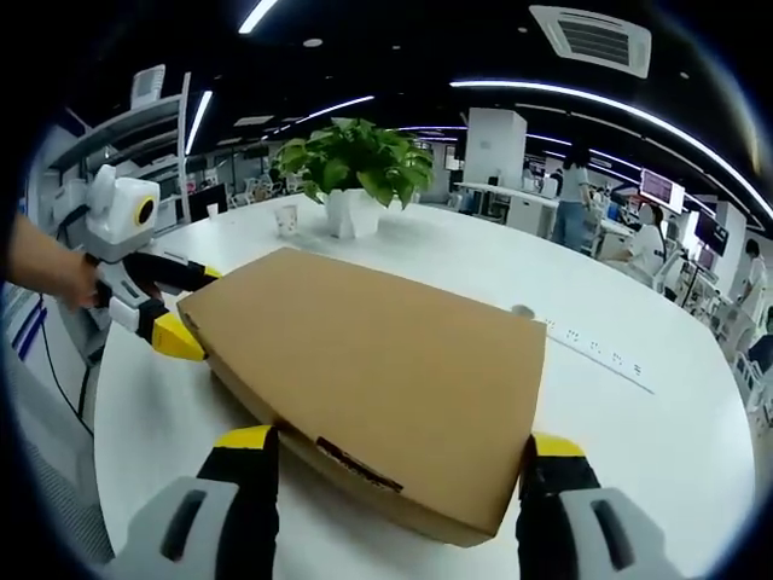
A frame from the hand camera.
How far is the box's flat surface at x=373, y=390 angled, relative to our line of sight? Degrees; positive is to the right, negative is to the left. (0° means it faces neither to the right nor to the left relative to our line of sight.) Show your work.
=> Normal (right, down, forward): (0.00, -0.88, -0.48)
Result: -3
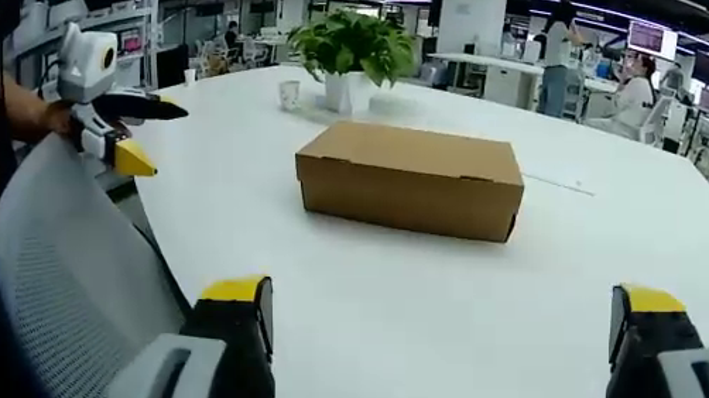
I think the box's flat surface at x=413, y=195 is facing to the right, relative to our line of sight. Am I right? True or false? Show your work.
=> Normal (right, down, forward): (-0.35, 0.53, -0.78)
Result: False
